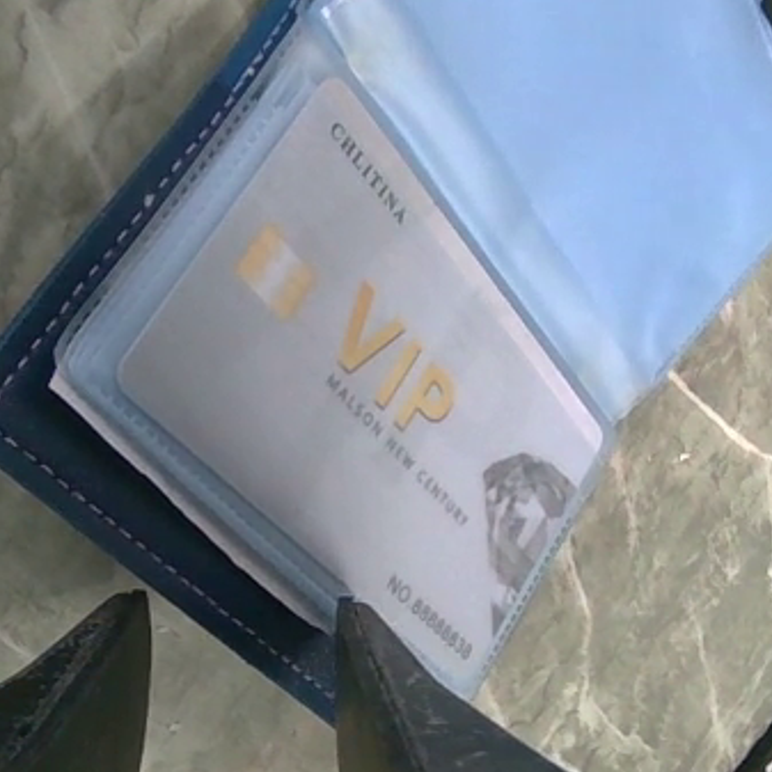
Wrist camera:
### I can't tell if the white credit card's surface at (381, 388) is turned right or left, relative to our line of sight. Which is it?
right

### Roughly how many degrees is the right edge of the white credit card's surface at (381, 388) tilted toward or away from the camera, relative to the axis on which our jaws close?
away from the camera by 35 degrees

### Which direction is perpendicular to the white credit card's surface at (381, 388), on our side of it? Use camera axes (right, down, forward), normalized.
(0.65, 0.06, -0.76)

